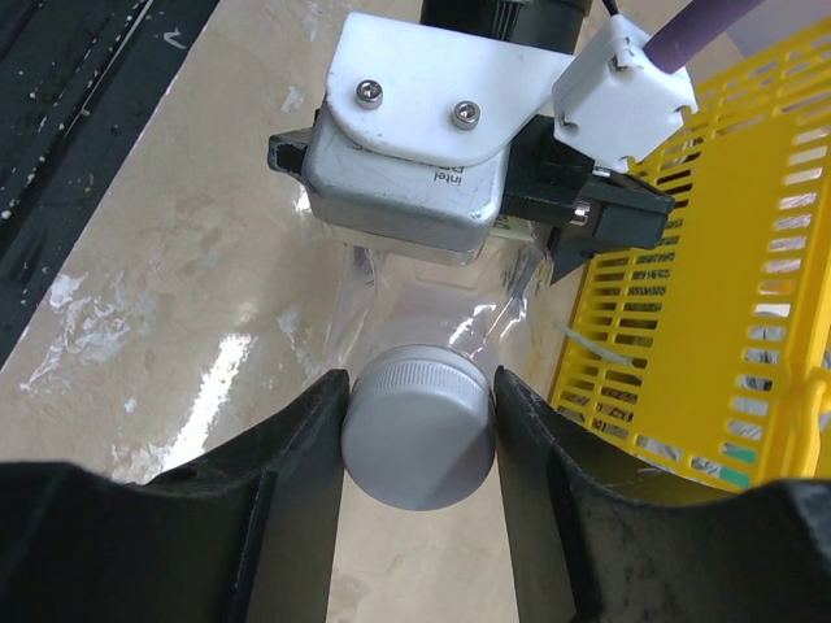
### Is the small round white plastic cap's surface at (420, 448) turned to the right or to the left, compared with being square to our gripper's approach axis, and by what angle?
1° right.

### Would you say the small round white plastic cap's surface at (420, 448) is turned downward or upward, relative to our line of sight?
Down.

